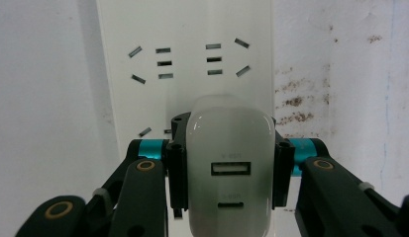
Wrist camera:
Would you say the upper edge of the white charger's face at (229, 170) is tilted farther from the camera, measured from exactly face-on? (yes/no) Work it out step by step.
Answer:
Normal (right, down, forward): x=0.01, y=0.21, z=-0.98
Result: No.
